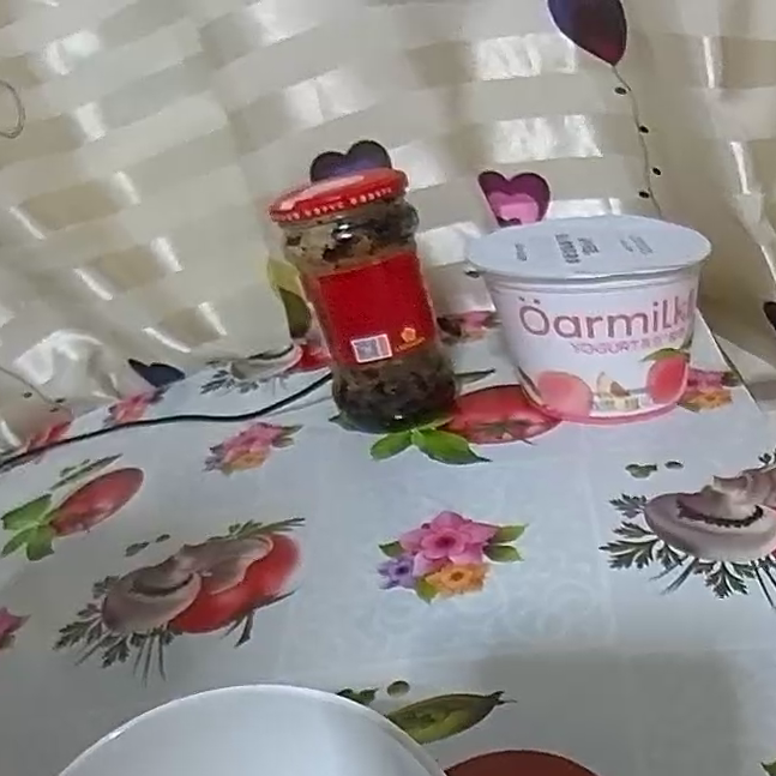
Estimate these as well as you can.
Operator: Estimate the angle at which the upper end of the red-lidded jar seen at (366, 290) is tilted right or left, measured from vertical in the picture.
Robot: Left by 18°
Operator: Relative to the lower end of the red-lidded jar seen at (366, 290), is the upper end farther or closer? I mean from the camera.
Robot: Closer
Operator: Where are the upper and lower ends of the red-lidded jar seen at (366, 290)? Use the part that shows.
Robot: (321, 158) and (409, 425)
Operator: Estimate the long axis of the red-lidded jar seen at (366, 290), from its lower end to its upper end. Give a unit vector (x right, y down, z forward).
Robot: x=-0.26, y=-0.87, z=-0.41
